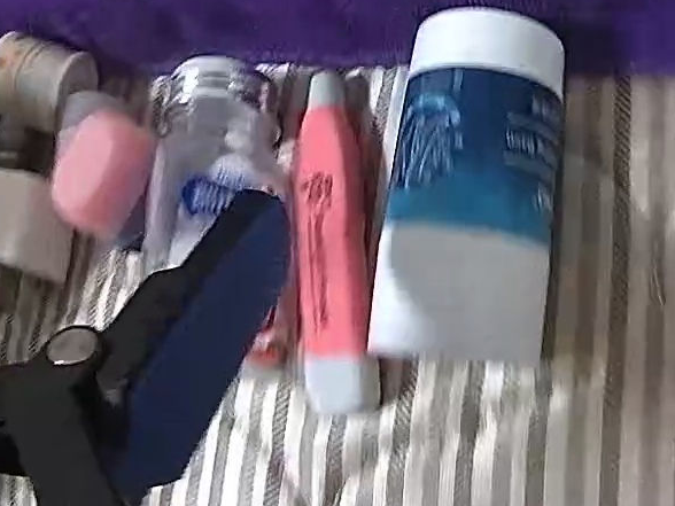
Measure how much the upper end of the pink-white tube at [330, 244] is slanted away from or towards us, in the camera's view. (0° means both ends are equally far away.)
Away by 19°.
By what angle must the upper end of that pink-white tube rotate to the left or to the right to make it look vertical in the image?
Turn it right by 1°.
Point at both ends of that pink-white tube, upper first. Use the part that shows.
[331, 74] and [338, 413]
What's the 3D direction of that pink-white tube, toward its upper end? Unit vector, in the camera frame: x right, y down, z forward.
(0.00, -0.96, 0.29)
